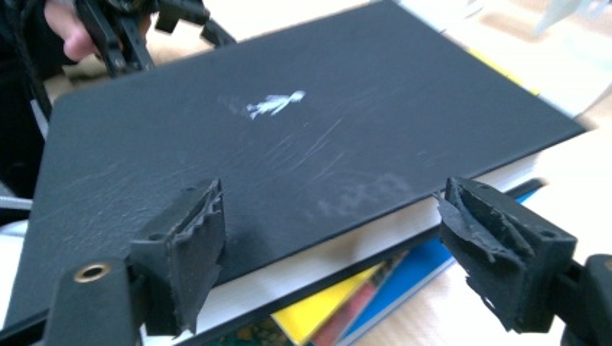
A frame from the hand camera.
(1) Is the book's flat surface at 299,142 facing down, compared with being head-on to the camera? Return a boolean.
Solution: false
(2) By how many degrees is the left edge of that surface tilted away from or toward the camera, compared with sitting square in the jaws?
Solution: away by 3 degrees
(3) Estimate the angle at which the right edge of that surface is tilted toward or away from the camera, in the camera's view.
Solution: toward by 5 degrees
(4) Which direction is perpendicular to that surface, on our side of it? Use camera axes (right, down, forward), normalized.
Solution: [-0.05, -0.59, -0.81]
